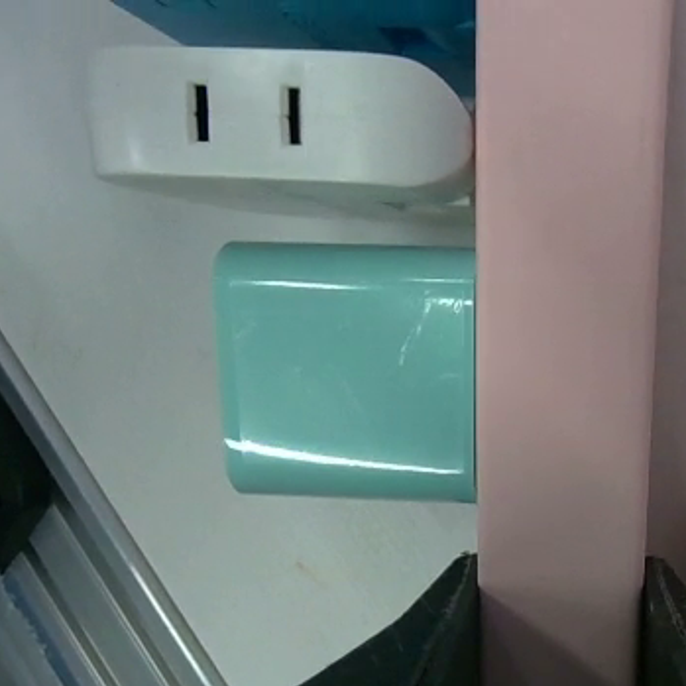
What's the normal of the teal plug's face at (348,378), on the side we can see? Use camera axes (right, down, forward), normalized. (-0.34, 0.05, -0.94)
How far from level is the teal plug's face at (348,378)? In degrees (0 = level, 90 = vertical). 22°
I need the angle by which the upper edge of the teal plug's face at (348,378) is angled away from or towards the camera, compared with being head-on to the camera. 6° towards the camera
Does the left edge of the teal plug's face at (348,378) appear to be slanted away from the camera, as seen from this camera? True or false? true
